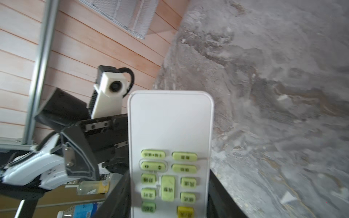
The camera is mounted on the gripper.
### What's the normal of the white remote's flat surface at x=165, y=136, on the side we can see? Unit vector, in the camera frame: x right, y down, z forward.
[-0.08, 0.15, -0.99]

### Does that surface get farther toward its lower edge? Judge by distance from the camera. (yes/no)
Yes.

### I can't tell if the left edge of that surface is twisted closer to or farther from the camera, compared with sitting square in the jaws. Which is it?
Farther.

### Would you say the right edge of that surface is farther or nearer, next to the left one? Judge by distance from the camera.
Nearer.

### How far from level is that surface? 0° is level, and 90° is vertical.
53°.

